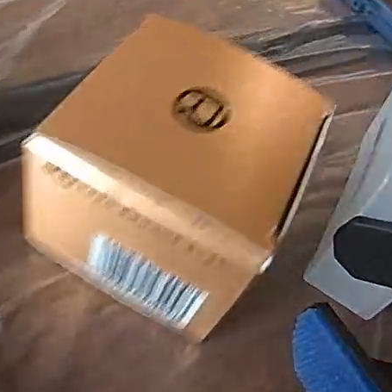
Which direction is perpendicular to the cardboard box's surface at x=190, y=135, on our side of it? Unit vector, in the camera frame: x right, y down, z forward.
x=0.19, y=-0.58, z=-0.79
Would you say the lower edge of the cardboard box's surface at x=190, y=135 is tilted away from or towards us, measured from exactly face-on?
towards
